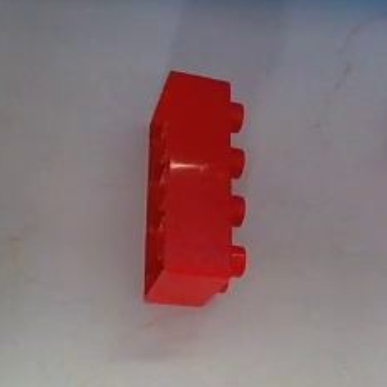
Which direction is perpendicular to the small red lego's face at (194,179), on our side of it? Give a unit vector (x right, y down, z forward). (0.22, -0.42, -0.88)
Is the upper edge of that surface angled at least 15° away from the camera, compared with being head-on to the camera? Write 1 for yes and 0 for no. 1
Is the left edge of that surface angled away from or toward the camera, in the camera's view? toward the camera
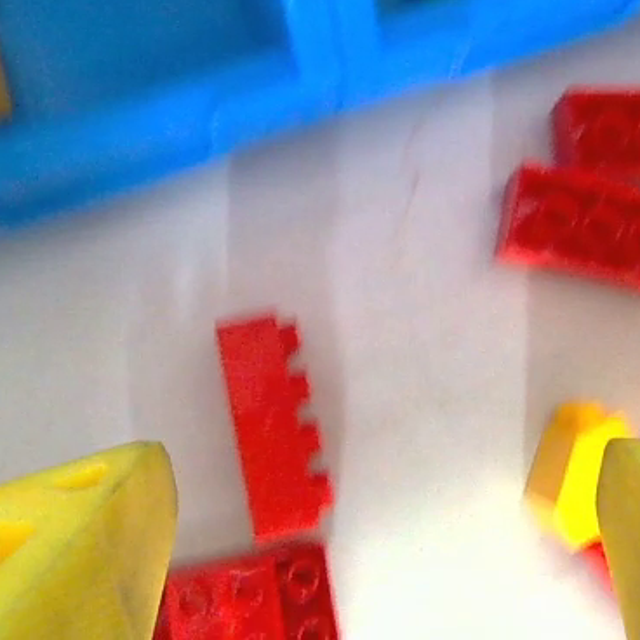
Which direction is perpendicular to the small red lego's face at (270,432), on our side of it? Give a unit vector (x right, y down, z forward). (0.00, -0.10, -1.00)
